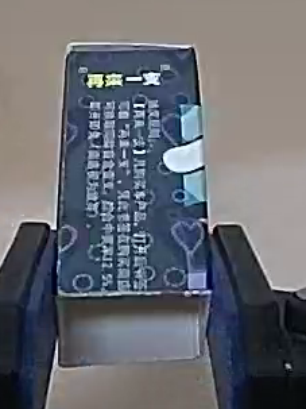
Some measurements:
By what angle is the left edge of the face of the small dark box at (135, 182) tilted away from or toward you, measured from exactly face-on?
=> 2 deg away
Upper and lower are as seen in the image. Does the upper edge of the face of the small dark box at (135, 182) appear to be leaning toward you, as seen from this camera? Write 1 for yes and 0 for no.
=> 0
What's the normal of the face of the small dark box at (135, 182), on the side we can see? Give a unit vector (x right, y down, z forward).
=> [-0.01, -0.55, -0.83]
